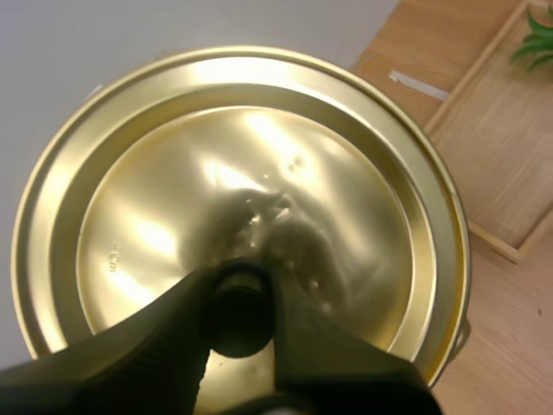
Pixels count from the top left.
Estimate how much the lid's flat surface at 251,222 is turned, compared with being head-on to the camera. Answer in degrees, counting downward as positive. 7
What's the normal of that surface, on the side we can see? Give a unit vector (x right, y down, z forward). [-0.01, 0.08, -1.00]
